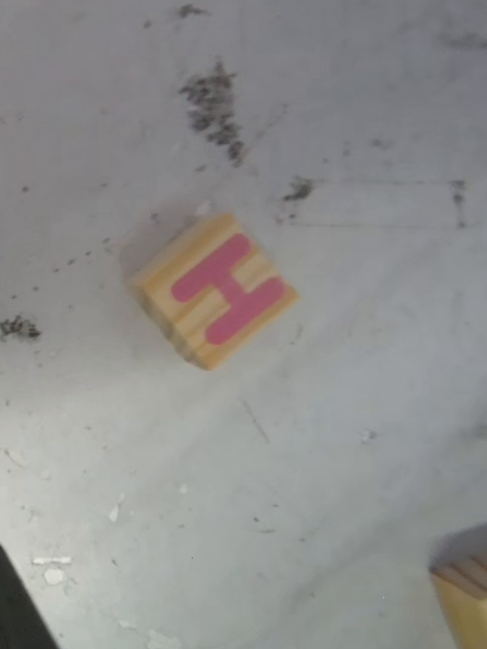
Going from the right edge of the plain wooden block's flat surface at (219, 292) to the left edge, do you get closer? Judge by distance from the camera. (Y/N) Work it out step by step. Normal (right, down, forward): (0.48, 0.07, -0.88)
Result: Y
